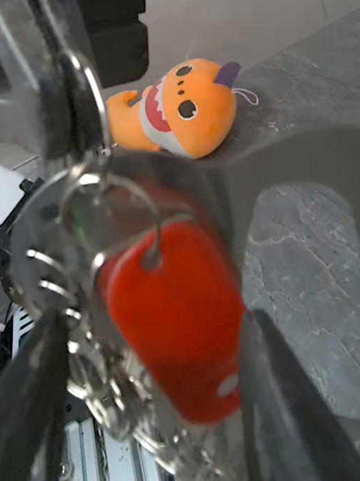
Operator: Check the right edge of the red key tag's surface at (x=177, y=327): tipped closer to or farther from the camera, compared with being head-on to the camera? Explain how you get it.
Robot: Normal (right, down, forward): [0.22, 0.42, -0.88]
Result: Farther.
